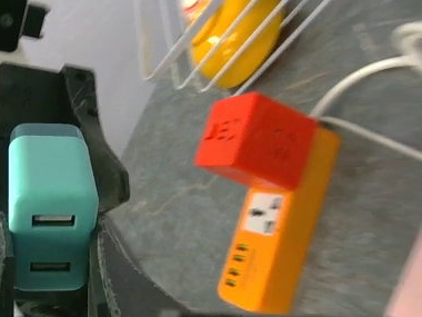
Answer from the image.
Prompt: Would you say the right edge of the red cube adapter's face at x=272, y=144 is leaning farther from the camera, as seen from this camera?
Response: Yes

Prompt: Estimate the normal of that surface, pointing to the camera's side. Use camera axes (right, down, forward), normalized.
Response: (0.52, 0.03, -0.85)

